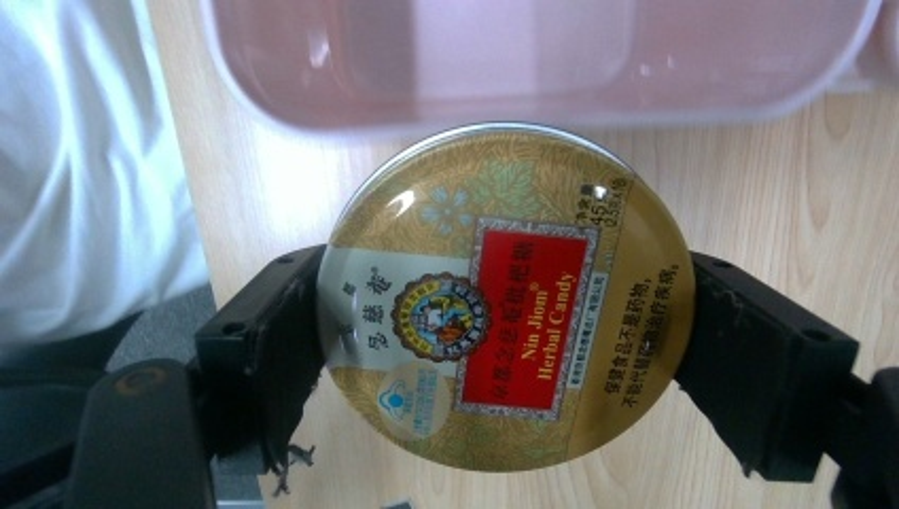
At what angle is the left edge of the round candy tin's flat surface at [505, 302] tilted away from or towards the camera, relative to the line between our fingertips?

Away by 1°.

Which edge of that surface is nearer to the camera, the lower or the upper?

Upper.

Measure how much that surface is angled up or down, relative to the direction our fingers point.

Down by 1°.

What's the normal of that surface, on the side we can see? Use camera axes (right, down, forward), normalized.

x=-0.02, y=0.32, z=-0.95

